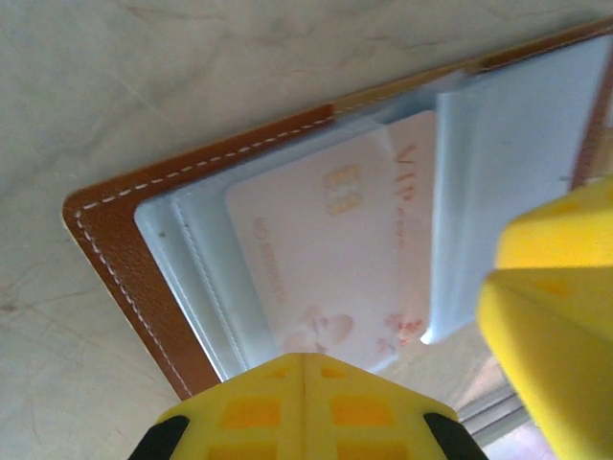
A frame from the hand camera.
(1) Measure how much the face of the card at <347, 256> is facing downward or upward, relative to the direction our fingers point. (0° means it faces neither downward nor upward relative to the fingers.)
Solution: 6 deg downward
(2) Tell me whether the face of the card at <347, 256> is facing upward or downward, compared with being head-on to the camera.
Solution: downward
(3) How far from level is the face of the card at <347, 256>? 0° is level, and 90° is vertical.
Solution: 3 deg
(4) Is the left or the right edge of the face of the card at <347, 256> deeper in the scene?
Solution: the right edge
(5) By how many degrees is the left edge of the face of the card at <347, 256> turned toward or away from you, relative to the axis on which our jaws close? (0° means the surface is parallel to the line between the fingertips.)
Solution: 28 deg toward me
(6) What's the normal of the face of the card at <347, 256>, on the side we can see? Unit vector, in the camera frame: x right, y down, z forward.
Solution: (0.48, 0.46, -0.75)
